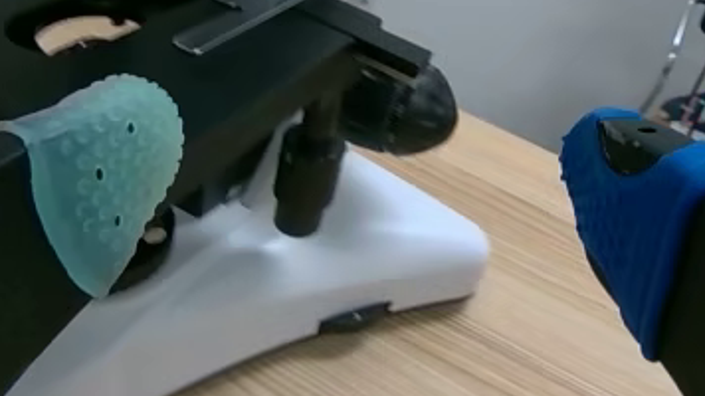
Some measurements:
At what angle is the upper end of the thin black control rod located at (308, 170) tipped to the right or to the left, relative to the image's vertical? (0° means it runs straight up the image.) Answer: Right by 12°
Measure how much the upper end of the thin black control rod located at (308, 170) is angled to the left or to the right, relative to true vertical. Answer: Left by 1°
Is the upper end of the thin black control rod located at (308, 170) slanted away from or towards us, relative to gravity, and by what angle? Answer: Towards by 7°
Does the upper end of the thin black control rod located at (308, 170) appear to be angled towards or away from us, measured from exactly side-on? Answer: Towards
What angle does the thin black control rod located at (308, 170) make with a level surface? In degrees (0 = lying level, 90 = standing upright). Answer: 83°
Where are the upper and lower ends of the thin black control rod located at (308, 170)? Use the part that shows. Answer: (322, 104) and (294, 236)
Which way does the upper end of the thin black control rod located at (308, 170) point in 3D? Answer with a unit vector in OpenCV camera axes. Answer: (0.18, -0.68, -0.71)
